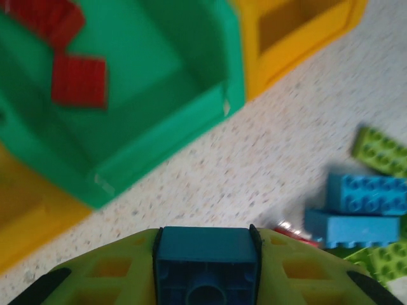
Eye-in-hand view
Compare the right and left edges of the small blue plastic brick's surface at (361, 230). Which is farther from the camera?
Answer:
right
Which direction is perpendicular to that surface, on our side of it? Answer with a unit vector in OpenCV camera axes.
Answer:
[0.20, -0.04, -0.98]
